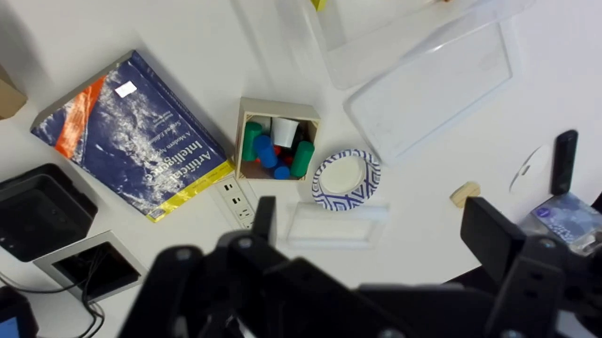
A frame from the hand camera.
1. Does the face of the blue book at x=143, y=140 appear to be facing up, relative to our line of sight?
No.
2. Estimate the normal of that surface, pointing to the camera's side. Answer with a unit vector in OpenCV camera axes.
[0.26, 0.49, -0.83]
